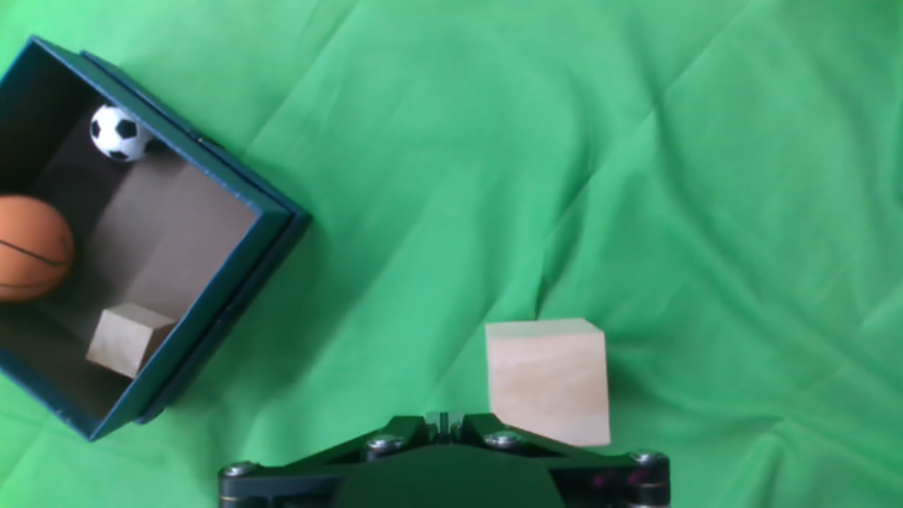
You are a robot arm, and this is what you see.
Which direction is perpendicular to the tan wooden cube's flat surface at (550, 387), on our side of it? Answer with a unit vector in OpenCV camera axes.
[-0.02, 0.05, -1.00]
